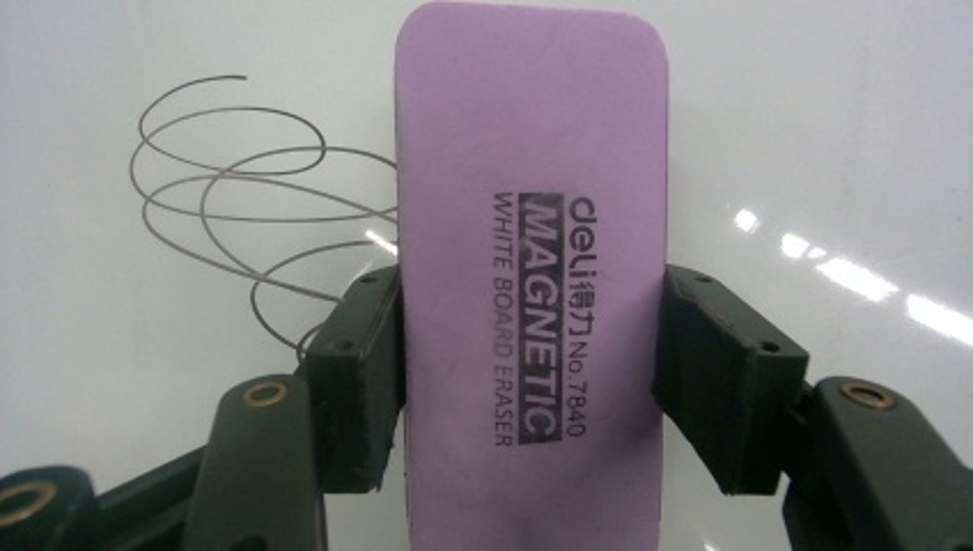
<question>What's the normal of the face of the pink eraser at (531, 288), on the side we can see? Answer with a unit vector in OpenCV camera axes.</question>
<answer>x=0.10, y=0.04, z=-0.99</answer>
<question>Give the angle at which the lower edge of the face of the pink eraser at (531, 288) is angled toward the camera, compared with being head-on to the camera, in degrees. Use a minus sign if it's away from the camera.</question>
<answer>-4</answer>
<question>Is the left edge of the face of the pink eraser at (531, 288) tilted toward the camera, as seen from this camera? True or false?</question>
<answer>True</answer>
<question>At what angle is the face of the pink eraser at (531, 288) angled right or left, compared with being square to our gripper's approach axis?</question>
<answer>6 degrees right</answer>
